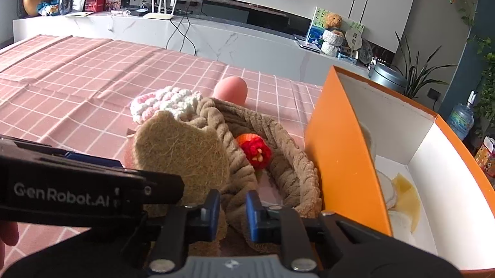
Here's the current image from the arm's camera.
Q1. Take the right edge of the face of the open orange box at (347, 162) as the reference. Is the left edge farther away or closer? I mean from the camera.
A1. Farther away.

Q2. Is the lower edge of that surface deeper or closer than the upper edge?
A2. Closer.

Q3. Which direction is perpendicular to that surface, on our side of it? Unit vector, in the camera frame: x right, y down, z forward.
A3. (-0.96, -0.29, 0.04)

